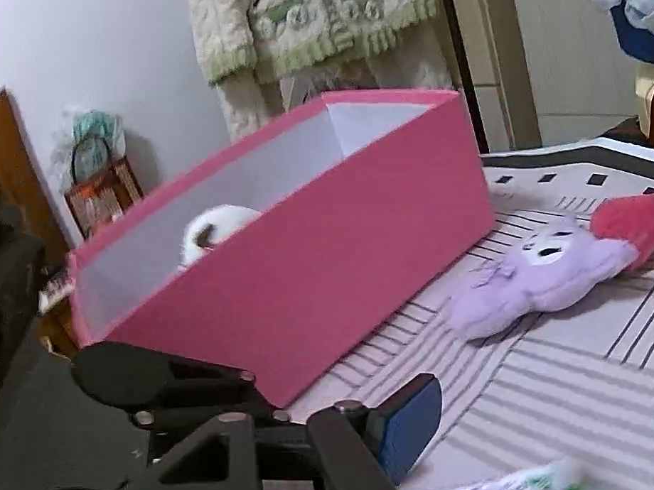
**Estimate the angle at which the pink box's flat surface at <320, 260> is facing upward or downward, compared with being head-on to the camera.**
Downward by 15 degrees.

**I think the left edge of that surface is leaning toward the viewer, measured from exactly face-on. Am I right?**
Yes.

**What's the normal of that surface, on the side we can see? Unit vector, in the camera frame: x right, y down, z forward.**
(0.50, 0.20, -0.84)

